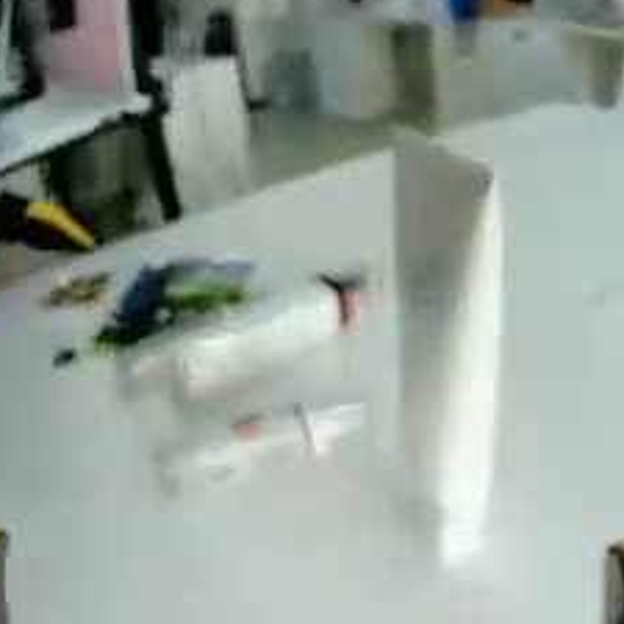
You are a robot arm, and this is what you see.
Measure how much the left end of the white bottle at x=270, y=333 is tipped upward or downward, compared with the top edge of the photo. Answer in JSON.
{"direction": "down", "degrees": 24}
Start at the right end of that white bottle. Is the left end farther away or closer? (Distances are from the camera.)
closer
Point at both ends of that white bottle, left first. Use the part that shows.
x=171, y=376 and x=369, y=288
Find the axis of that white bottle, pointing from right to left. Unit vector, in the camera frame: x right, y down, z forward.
x=-0.82, y=0.37, z=-0.43
